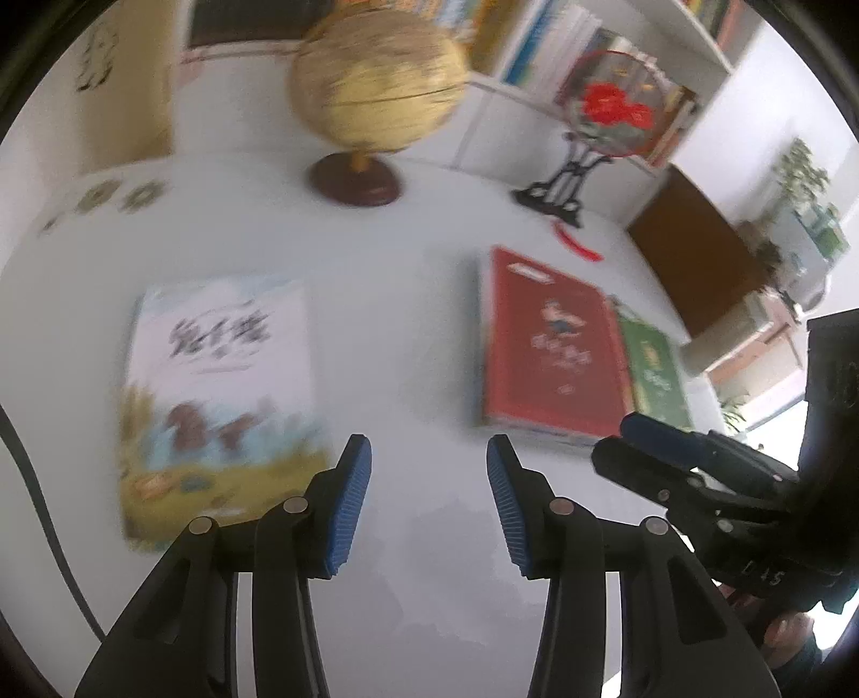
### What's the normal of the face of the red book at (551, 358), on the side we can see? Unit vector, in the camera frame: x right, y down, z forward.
x=0.30, y=-0.52, z=-0.80

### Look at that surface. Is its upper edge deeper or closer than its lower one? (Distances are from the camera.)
deeper

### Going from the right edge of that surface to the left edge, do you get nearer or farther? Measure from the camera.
nearer

